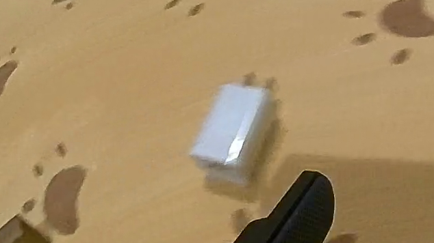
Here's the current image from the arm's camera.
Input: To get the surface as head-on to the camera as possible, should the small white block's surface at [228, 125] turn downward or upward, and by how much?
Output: Turn it down by 37°
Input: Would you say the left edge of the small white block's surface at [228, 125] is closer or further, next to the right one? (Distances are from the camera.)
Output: Further
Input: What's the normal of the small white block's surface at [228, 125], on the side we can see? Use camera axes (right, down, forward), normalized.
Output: x=-0.35, y=-0.57, z=-0.74
